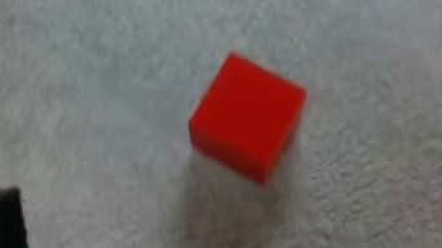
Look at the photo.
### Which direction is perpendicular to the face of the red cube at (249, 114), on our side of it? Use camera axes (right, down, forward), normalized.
[-0.05, -0.22, -0.97]

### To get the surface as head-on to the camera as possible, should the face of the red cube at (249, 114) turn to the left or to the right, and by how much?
turn it 1 degree to the right

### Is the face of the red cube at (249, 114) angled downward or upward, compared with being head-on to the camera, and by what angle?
14 degrees upward

